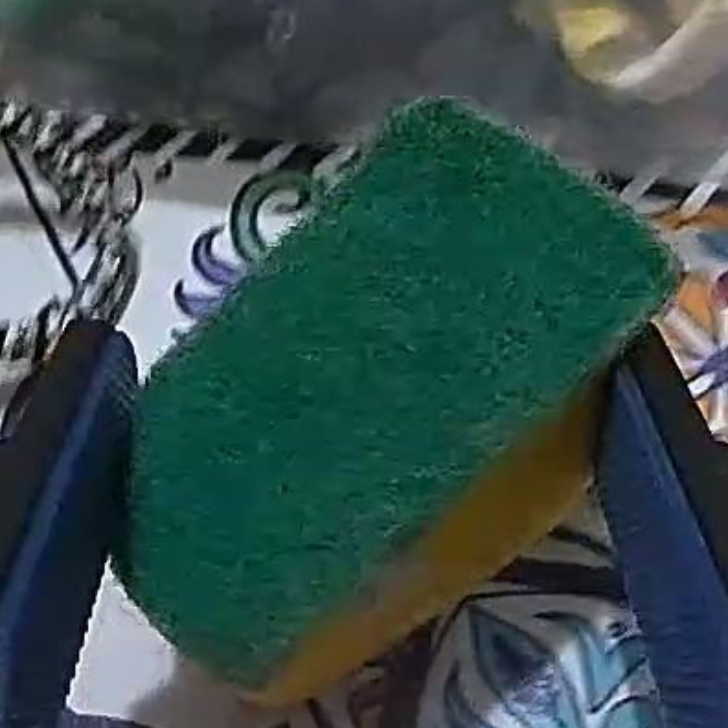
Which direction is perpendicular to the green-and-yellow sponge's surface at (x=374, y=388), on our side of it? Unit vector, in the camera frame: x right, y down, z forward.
x=-0.13, y=-0.27, z=-0.95

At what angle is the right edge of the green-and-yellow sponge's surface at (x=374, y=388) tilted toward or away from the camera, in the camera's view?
7° toward the camera

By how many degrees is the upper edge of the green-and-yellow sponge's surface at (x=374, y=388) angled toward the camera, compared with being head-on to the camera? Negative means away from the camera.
-15

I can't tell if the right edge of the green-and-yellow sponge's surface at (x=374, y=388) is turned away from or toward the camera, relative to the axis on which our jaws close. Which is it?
toward the camera

